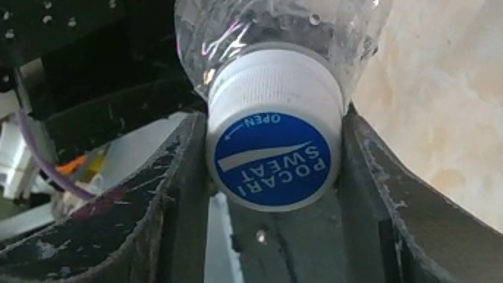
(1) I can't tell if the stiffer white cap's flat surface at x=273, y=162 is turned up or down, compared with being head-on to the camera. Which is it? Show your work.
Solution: Normal (right, down, forward): [-0.09, 0.48, -0.87]
Result: down
